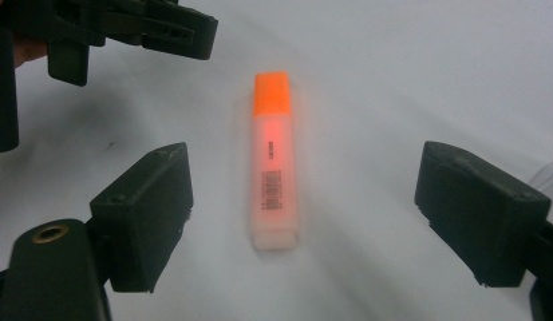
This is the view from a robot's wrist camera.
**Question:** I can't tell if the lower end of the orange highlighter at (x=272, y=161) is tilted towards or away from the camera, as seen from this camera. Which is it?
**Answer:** Towards.

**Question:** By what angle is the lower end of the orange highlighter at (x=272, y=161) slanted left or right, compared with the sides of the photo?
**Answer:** 0°.

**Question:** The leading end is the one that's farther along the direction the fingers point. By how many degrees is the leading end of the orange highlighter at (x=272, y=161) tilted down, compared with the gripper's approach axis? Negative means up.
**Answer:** -40

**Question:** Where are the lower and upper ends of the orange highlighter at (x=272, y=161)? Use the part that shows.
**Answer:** (x=273, y=249) and (x=272, y=72)

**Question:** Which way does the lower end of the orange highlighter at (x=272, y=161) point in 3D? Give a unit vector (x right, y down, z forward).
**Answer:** (0.01, 0.85, -0.53)

